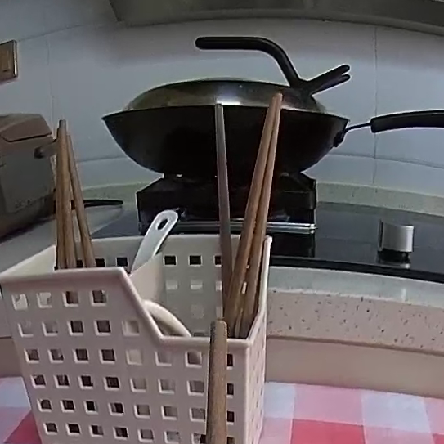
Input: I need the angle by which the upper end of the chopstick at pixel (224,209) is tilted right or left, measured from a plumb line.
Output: 0 deg
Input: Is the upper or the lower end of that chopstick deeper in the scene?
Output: the upper end
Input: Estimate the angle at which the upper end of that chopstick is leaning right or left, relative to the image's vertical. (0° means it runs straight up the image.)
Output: 3 deg left
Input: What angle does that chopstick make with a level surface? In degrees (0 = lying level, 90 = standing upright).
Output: 68 deg
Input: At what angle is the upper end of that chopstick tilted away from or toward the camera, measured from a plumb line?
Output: 22 deg away from the camera
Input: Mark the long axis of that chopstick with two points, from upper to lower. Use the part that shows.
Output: (218,104) and (228,316)
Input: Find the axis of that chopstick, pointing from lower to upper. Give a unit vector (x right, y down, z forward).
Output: [-0.04, -0.97, 0.22]
